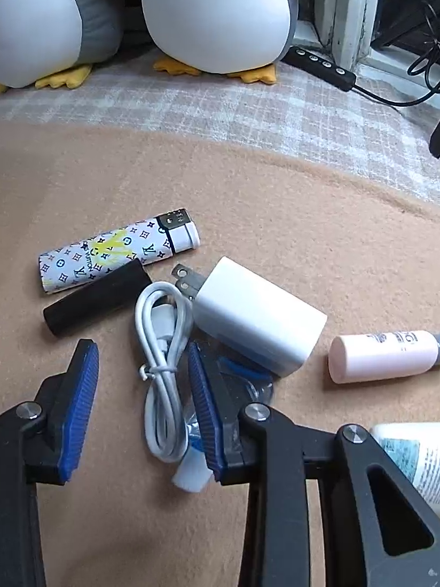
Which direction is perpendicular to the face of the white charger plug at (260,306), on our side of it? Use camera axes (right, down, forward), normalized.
(0.01, -0.37, -0.93)

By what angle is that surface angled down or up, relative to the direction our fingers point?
42° up

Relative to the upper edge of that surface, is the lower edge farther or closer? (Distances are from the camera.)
closer

